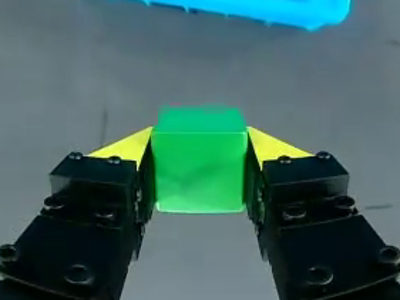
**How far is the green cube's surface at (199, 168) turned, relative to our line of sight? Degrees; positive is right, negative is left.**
-1

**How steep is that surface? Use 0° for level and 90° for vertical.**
11°.

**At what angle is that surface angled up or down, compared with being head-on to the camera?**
Down by 28°.

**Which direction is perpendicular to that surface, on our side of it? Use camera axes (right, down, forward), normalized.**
x=-0.02, y=0.41, z=-0.91

